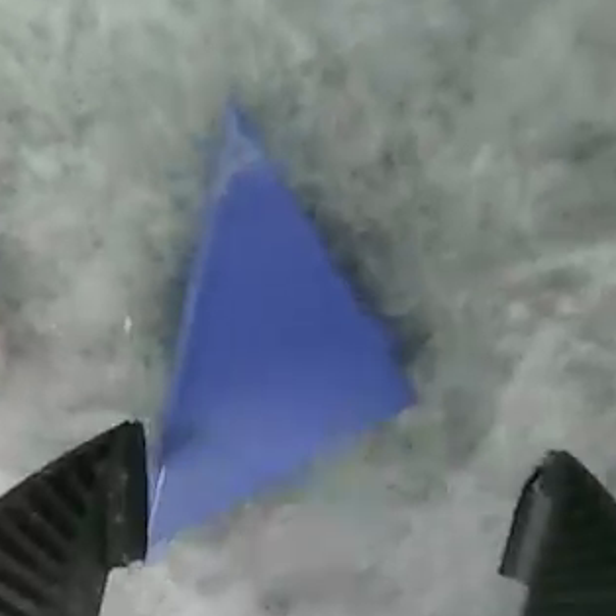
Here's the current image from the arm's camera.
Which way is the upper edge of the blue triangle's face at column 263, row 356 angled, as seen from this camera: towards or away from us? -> towards
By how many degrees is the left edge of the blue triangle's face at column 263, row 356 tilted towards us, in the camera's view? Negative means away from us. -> 4
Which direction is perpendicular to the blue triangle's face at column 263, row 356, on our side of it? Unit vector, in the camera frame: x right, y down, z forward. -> x=0.12, y=0.34, z=-0.93
